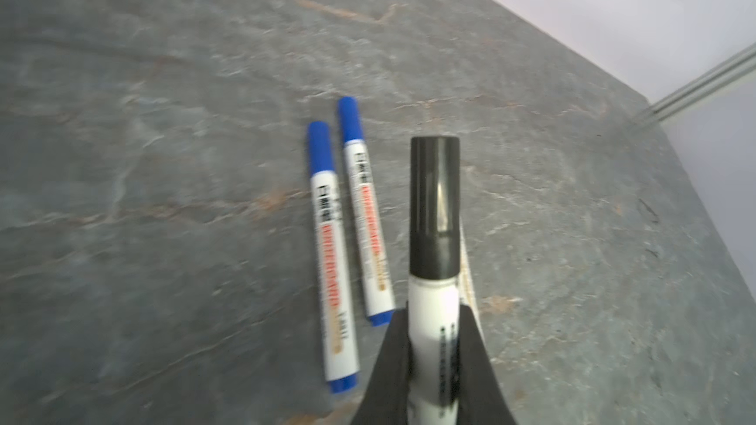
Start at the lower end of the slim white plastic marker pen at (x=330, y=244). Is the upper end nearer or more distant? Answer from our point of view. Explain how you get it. Ends: upper (x=319, y=121); lower (x=344, y=391)
Axis, lower to upper (right, down, forward): x=-0.17, y=-0.94, z=0.30
Result: more distant
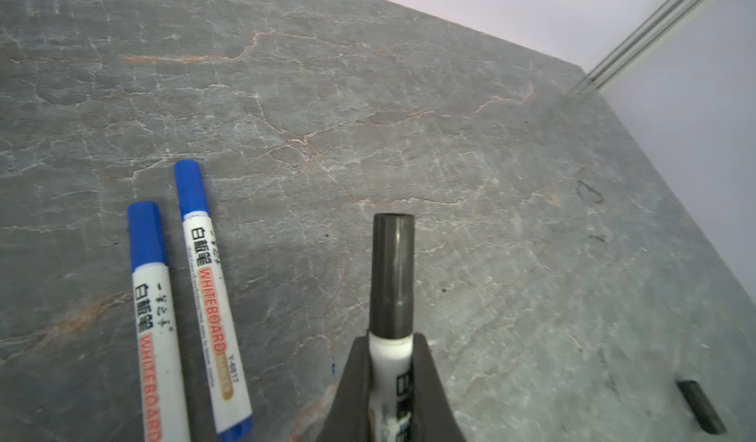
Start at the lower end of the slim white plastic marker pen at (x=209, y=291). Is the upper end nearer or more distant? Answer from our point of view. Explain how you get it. Ends: upper (x=184, y=160); lower (x=238, y=439)
Axis, lower to upper (right, down, forward): x=-0.41, y=-0.87, z=0.28
Result: more distant
